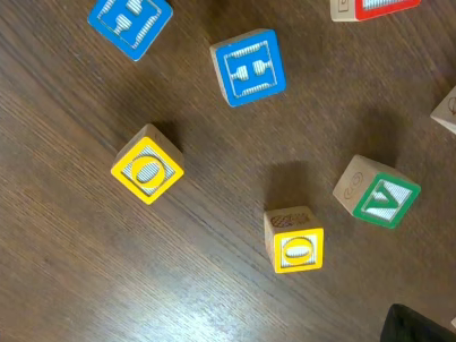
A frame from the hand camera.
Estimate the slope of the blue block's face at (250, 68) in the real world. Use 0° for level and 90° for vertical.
1 degree
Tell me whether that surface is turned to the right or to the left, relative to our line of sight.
to the right
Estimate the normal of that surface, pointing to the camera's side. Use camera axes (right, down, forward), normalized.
x=0.12, y=0.34, z=-0.93
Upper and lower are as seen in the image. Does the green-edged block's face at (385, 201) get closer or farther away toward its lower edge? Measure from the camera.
farther away
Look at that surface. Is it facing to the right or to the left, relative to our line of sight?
to the right
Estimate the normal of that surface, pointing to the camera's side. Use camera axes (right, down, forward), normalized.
x=0.13, y=0.36, z=-0.93
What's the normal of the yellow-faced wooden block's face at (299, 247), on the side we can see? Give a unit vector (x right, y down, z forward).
x=0.13, y=0.37, z=-0.92
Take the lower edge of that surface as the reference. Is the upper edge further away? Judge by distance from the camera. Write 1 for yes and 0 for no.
0
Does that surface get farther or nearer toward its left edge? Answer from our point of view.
nearer
